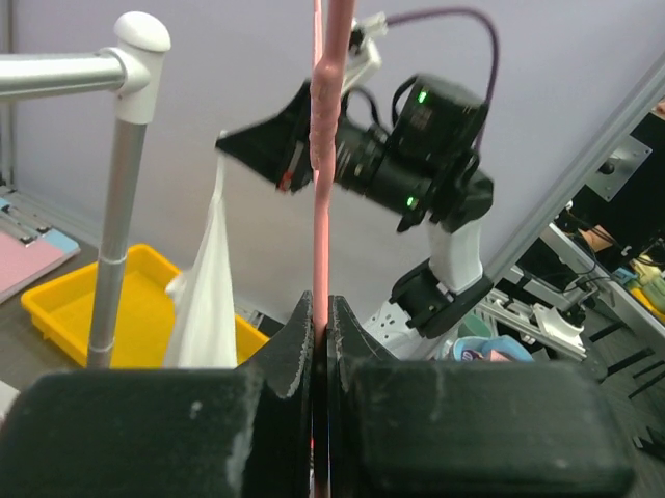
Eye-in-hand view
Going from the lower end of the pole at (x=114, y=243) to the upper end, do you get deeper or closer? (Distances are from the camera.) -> Closer
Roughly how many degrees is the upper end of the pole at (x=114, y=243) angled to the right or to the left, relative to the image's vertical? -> To the right by 7 degrees
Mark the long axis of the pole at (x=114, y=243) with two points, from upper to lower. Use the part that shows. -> (x=130, y=121) and (x=99, y=367)
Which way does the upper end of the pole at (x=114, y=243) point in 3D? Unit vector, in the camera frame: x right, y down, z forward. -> (0.39, -0.73, -0.55)
